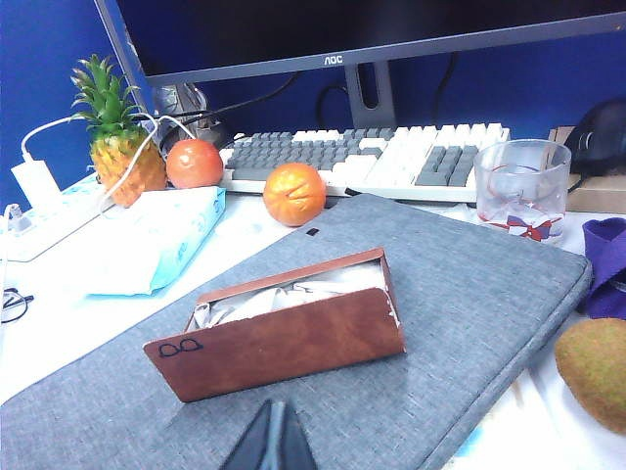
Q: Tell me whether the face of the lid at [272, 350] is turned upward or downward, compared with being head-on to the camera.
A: Downward.
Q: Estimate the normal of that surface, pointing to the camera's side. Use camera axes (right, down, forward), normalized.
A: (-0.02, 0.53, -0.85)
